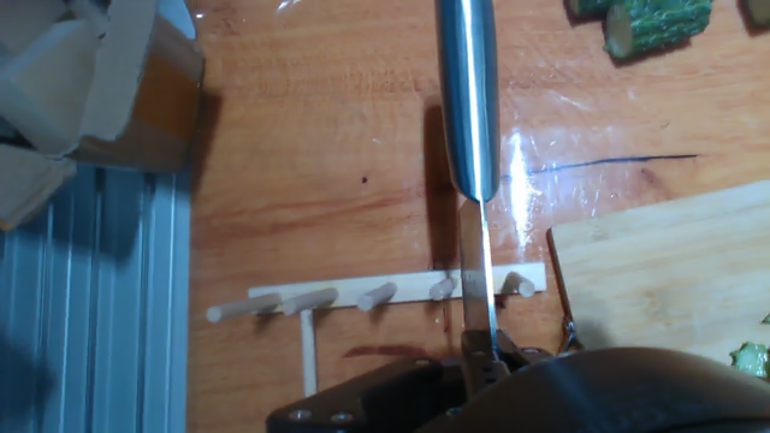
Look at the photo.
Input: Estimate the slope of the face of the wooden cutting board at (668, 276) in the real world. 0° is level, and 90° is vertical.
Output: 1°
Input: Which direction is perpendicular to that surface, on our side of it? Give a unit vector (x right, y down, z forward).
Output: [-0.17, -0.09, -0.98]
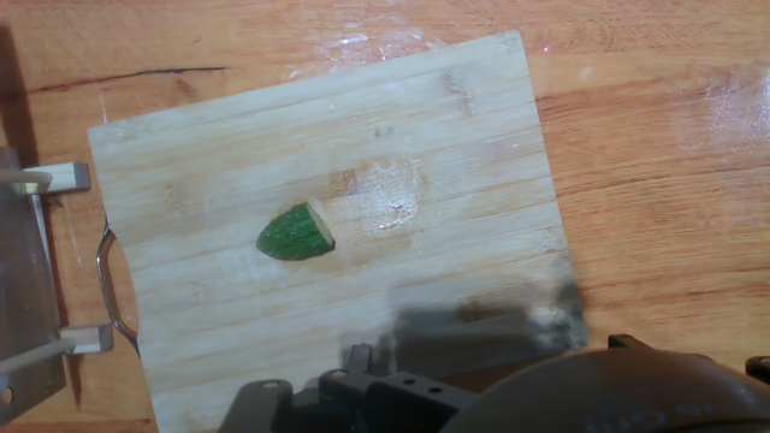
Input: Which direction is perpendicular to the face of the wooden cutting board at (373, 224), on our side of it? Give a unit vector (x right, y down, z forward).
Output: [-0.02, 0.02, -1.00]
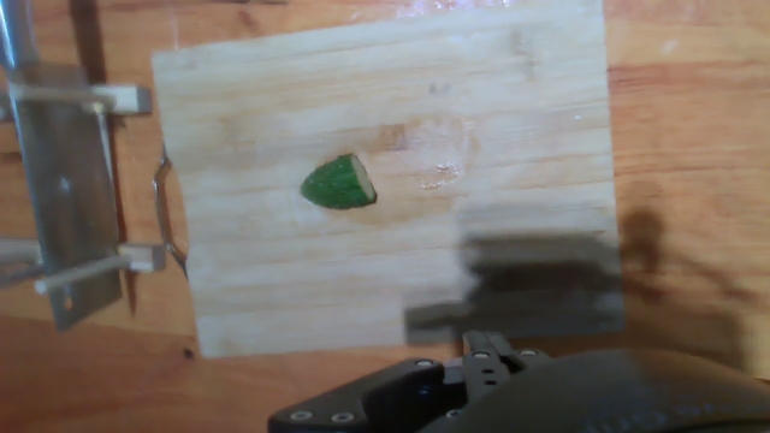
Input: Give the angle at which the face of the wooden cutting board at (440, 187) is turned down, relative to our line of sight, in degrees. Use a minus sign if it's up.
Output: 5
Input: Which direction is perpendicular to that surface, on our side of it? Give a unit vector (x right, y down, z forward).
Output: [-0.14, 0.13, -0.98]
